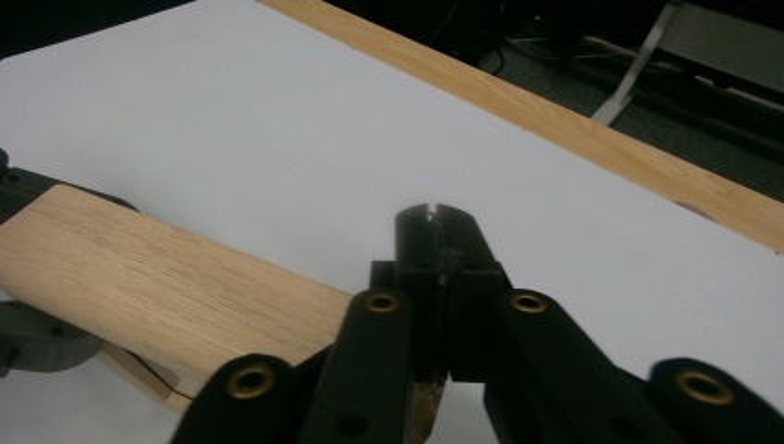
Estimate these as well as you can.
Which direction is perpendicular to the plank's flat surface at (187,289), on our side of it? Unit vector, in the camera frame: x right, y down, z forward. (0.10, -0.60, -0.79)
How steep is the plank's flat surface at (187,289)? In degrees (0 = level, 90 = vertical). 3°
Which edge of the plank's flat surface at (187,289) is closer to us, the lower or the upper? the lower edge
